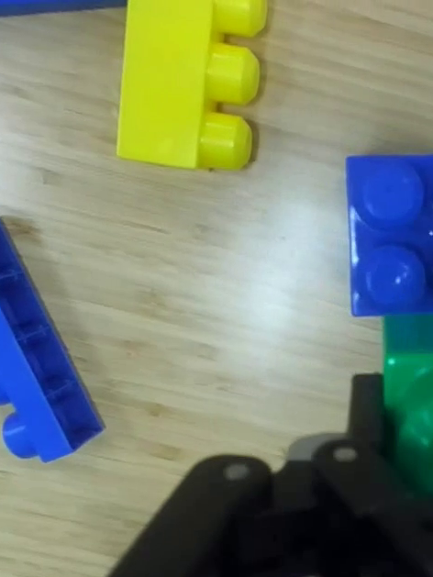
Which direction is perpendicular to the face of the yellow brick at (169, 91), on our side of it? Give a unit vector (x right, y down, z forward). [-0.19, 0.17, -0.97]
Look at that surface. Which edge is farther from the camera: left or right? left
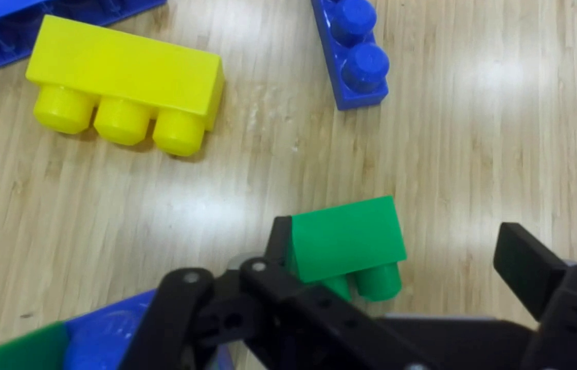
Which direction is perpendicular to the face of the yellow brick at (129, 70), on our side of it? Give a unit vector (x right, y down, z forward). [0.03, -0.07, -1.00]
